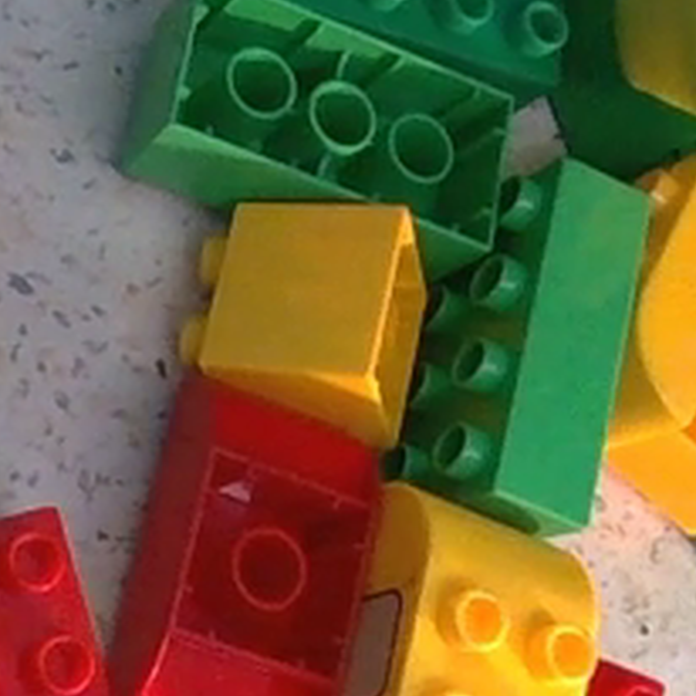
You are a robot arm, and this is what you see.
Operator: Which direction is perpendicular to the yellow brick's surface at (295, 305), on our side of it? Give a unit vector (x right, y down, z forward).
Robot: (-0.17, -0.43, -0.89)
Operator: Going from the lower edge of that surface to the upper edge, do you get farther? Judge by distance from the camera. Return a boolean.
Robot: True
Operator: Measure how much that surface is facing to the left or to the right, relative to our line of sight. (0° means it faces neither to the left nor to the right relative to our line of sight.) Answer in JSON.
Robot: {"direction": "left", "degrees": 13}
